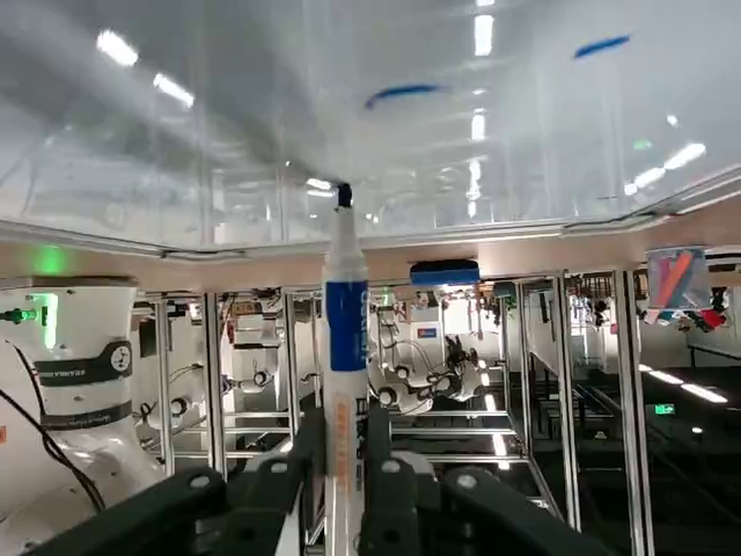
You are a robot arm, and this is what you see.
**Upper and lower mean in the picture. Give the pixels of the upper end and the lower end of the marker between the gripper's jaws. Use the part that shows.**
(347, 184) and (344, 555)

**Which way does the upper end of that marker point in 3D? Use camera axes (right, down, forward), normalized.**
x=0.01, y=-1.00, z=-0.06

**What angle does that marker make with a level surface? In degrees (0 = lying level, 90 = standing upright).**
83 degrees

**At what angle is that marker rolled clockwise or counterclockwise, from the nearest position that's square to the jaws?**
1 degree clockwise

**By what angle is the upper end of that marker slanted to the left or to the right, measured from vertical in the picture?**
1 degree to the right

